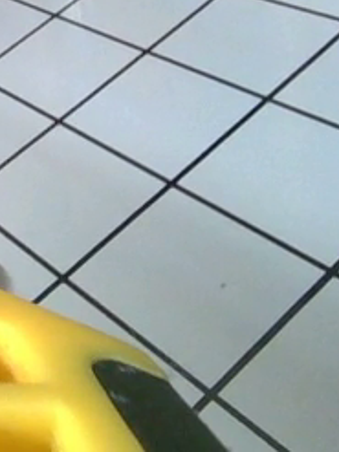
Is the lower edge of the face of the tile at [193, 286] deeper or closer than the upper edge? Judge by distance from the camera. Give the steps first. Normal (right, down, forward): x=-0.07, y=-0.63, z=-0.77
Result: Closer
